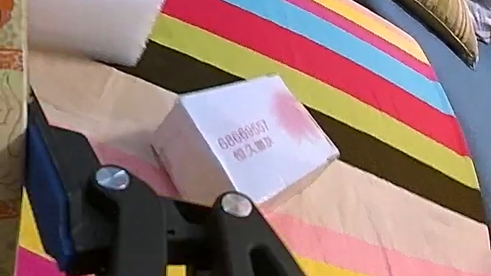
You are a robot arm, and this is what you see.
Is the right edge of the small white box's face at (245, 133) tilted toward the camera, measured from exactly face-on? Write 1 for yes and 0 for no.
0

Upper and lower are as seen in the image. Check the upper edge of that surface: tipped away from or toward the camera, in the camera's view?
Away from the camera

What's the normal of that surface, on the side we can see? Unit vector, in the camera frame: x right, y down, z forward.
x=0.53, y=-0.61, z=-0.59

